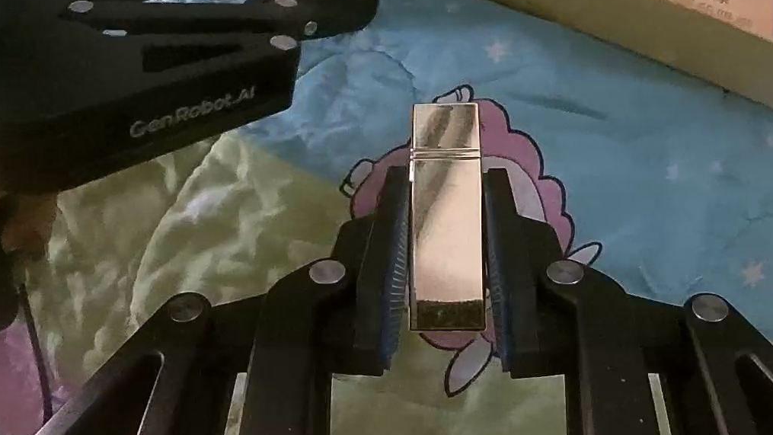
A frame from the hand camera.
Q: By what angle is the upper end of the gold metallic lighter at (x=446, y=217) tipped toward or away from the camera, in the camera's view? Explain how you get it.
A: Ends: upper (x=449, y=100); lower (x=444, y=332)
Axis, lower to upper (right, down, forward): x=0.07, y=-0.97, z=0.24
Result: 15° away
